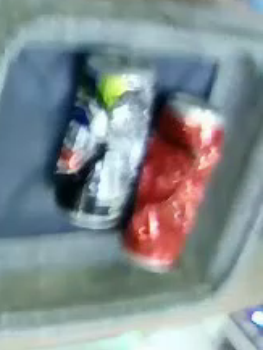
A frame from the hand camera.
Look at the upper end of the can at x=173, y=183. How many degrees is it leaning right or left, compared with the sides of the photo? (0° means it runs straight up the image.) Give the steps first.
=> Ends: upper x=196, y=98; lower x=144, y=267
Result: right by 17 degrees
